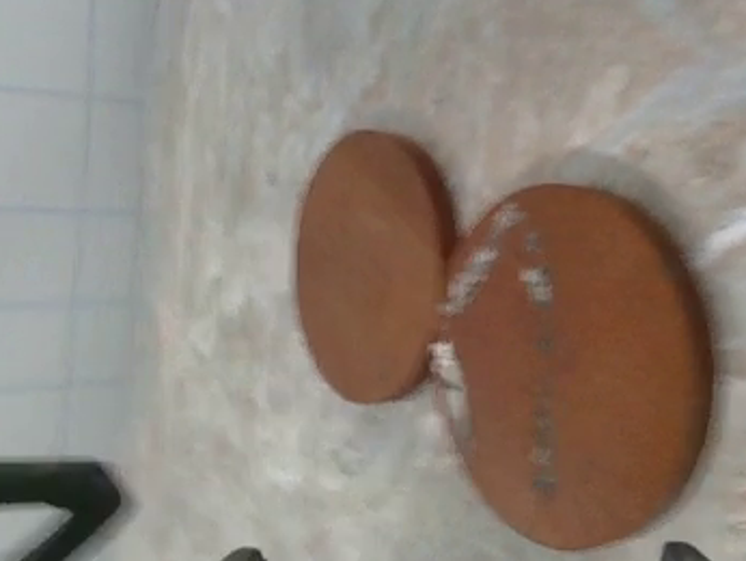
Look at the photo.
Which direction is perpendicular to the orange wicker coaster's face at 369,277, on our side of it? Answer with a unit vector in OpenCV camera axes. x=-0.84, y=0.01, z=-0.54
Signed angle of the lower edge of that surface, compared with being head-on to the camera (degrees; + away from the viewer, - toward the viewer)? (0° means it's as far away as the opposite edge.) 1
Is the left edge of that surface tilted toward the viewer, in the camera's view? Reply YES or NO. NO
